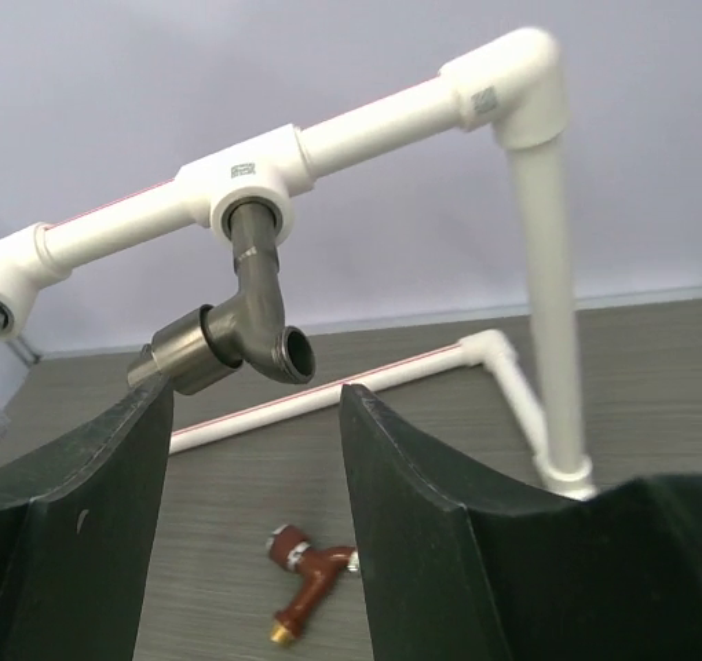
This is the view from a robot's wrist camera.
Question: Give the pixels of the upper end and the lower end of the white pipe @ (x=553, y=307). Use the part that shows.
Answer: (x=536, y=142) and (x=567, y=473)

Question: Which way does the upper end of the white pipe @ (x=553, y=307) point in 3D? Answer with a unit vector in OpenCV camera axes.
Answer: x=-0.29, y=-0.68, z=-0.67

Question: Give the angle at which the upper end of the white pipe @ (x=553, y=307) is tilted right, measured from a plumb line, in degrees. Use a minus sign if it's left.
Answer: 0

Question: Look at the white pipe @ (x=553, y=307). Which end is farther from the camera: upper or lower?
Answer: lower

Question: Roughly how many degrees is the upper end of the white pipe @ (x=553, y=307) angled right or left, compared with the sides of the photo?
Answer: left by 5 degrees

